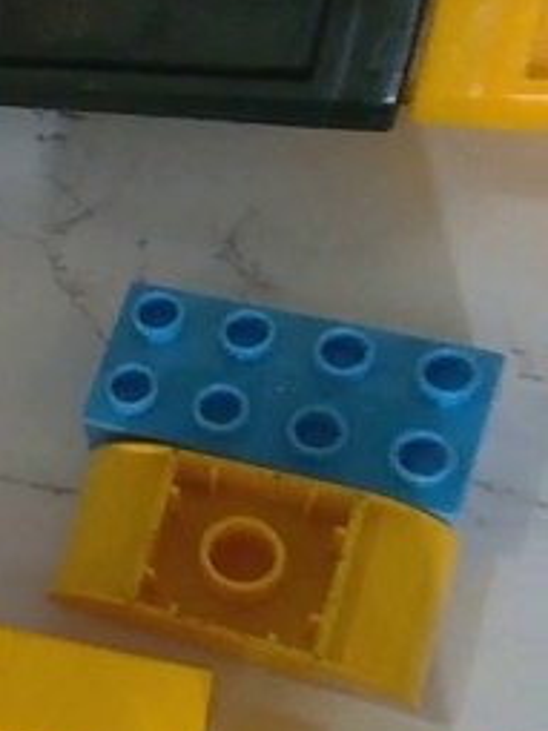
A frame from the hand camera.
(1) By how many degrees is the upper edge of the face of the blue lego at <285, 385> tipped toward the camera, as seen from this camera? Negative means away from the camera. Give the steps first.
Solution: Normal (right, down, forward): [0.06, -0.42, -0.90]
Result: -24
